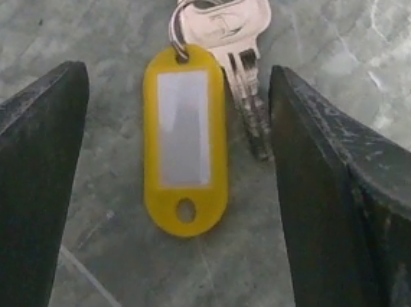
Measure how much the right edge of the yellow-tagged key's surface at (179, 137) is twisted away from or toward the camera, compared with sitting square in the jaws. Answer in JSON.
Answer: {"direction": "toward", "degrees": 5}
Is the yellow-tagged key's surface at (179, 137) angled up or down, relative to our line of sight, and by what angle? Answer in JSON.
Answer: {"direction": "up", "degrees": 6}
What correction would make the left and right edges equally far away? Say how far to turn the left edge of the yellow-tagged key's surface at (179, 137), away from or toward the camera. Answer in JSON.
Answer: {"turn": "toward", "degrees": 8}
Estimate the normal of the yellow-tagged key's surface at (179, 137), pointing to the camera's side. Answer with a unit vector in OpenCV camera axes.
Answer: [-0.10, -0.07, -0.99]
